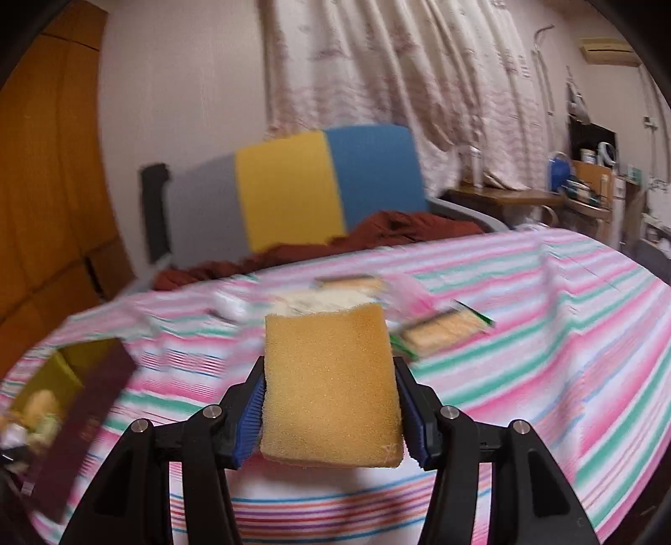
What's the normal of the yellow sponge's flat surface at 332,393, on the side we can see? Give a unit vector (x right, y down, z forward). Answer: [-0.05, -0.73, -0.68]
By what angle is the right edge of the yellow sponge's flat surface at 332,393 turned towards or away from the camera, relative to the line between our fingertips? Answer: 4 deg towards
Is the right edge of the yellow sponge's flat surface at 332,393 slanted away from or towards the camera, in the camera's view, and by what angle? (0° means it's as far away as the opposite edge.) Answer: 4 deg towards
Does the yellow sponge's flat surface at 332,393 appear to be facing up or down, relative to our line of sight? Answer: Up
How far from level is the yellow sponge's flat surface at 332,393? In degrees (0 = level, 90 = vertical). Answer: 21 deg
